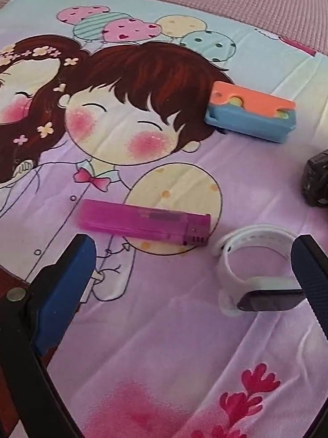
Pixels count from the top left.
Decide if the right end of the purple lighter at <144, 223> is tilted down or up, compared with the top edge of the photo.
Down
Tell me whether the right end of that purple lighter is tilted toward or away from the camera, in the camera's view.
Toward
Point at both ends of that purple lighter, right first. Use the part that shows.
<210, 232> and <77, 212>
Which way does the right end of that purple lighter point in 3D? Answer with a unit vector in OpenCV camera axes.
x=0.99, y=0.14, z=-0.09
